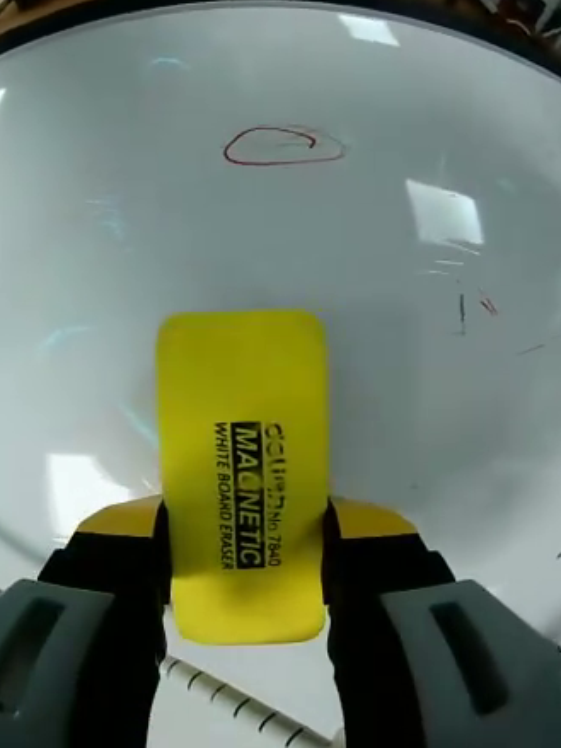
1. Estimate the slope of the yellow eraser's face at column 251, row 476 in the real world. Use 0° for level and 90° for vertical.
4 deg
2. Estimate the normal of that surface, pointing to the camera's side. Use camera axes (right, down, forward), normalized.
[0.12, -0.03, -0.99]
